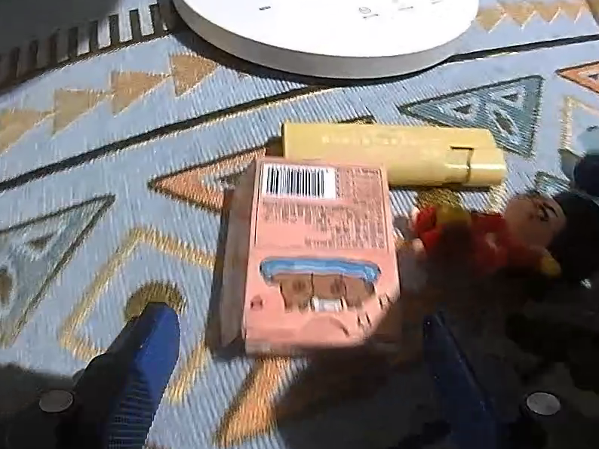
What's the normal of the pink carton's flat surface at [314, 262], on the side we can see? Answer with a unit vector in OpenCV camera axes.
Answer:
x=0.09, y=-0.51, z=-0.86
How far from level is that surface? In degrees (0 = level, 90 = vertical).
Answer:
1°
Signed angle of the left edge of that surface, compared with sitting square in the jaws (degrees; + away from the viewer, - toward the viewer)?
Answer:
-4
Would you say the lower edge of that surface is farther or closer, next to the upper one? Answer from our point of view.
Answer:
closer
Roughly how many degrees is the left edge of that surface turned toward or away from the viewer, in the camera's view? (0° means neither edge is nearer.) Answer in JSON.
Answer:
{"direction": "toward", "degrees": 7}
